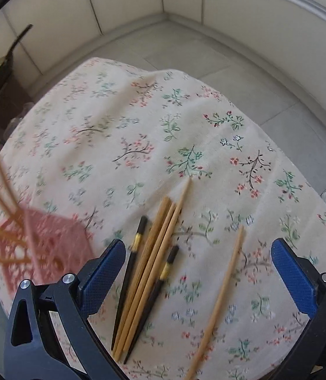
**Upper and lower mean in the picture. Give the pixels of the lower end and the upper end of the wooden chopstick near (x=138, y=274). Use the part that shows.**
(x=113, y=351) and (x=168, y=197)

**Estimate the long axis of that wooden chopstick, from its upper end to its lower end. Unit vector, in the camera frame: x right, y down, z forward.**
[-0.39, 0.91, -0.16]

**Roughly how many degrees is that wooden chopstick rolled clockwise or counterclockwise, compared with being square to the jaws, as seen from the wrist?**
23 degrees clockwise

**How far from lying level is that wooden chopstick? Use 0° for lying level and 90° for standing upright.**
1 degree

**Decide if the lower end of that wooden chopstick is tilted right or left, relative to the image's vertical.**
Left

